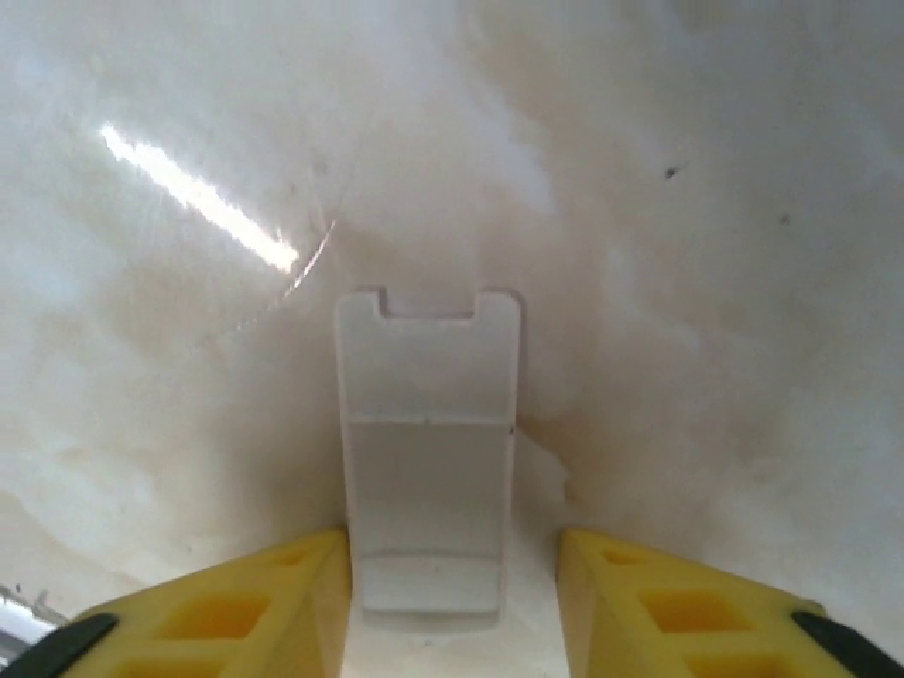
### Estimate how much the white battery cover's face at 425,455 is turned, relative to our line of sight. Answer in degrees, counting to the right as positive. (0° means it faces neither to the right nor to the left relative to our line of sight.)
-4

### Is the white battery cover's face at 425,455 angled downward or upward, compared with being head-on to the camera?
Down.

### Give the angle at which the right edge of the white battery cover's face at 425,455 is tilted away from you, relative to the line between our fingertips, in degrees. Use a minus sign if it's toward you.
-1

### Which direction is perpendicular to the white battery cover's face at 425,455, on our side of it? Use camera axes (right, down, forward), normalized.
x=-0.02, y=0.38, z=-0.92

